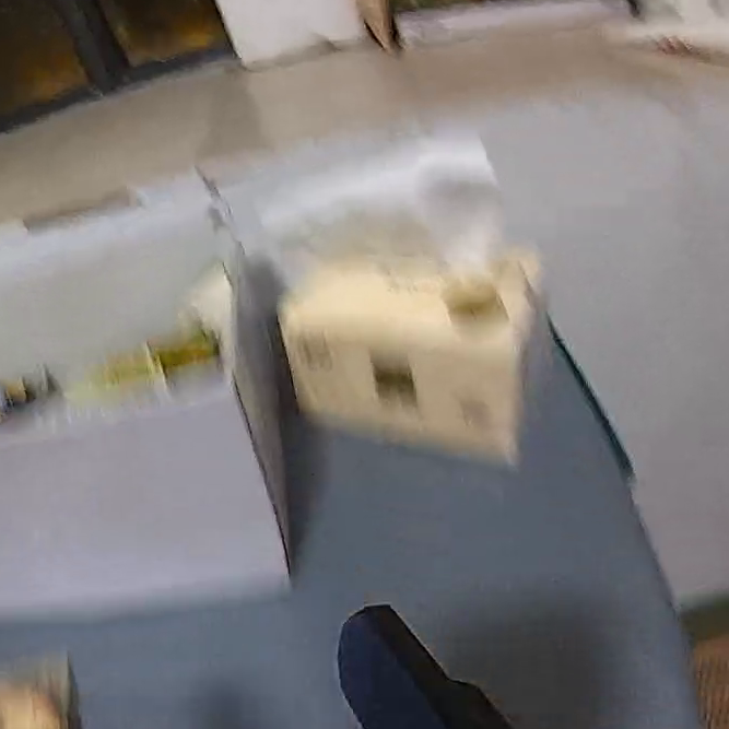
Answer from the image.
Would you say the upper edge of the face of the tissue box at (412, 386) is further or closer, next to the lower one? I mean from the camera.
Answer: Closer
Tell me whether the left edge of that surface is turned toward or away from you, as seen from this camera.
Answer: Away
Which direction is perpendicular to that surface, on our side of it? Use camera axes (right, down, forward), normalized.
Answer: x=-0.39, y=0.58, z=-0.72
